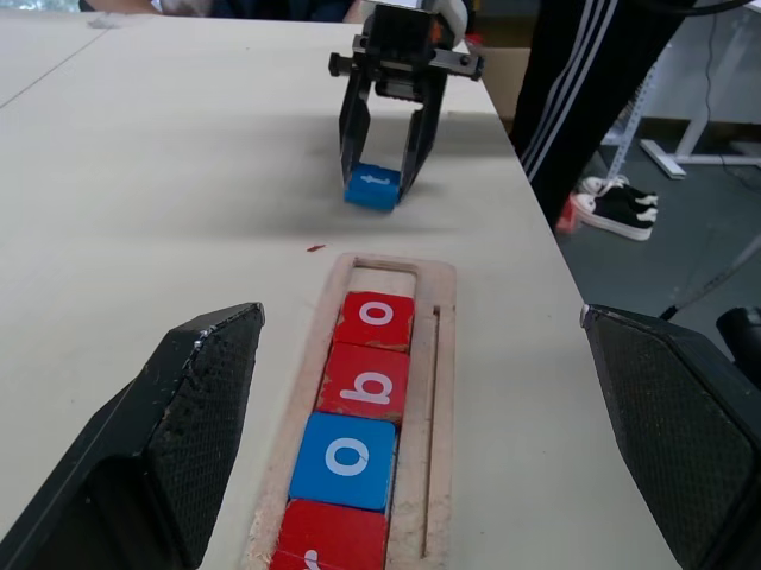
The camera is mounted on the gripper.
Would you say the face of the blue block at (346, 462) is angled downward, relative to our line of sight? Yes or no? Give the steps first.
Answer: Normal (right, down, forward): x=0.04, y=-0.74, z=-0.67
Result: no
